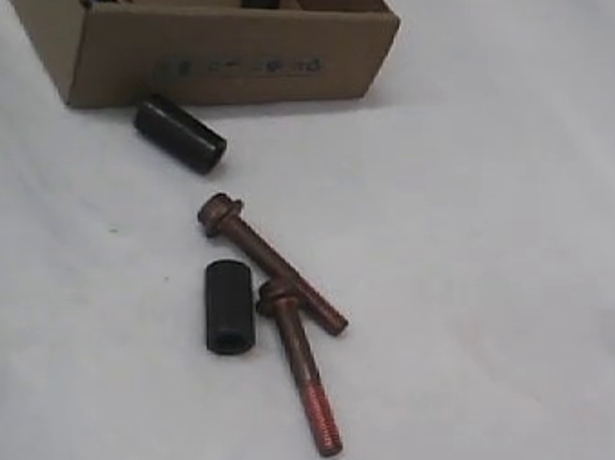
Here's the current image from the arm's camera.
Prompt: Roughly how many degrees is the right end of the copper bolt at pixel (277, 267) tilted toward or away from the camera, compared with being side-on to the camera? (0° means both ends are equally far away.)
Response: 12° toward.

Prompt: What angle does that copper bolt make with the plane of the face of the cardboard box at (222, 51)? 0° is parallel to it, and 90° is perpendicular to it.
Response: 67°.

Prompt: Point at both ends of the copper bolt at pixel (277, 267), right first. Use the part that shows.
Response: (344, 329) and (207, 202)

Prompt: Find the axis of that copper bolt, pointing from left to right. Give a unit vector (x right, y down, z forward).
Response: x=0.71, y=0.67, z=-0.21

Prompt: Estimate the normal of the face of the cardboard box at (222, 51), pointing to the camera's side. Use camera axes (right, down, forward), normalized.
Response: x=0.43, y=0.77, z=-0.47

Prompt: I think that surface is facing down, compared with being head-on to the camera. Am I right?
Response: Yes.

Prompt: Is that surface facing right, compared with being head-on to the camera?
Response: Yes.

